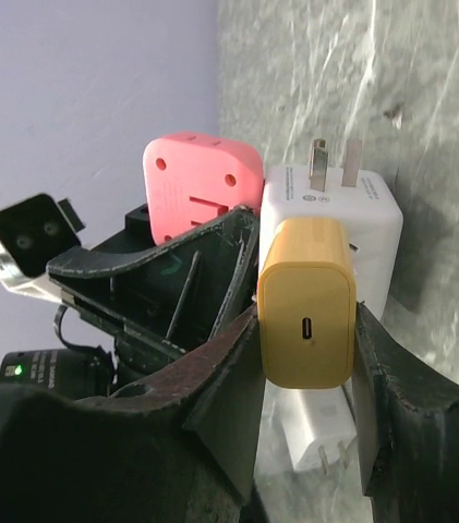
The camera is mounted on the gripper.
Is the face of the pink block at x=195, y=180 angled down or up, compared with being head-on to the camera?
Down
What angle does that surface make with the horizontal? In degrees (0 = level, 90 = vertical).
55 deg
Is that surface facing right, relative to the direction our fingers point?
Nope
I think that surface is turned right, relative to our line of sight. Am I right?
Nope
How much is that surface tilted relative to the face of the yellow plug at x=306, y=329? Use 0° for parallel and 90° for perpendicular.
20 deg
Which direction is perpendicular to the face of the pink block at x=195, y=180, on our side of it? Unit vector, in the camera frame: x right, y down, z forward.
(-0.42, 0.54, -0.73)
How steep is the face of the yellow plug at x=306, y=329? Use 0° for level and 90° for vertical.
65 deg
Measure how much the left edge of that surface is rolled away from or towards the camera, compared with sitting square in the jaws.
Away from the camera by 2 deg
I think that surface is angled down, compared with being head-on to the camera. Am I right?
Yep
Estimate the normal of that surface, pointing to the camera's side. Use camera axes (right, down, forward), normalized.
(-0.25, 0.31, -0.92)
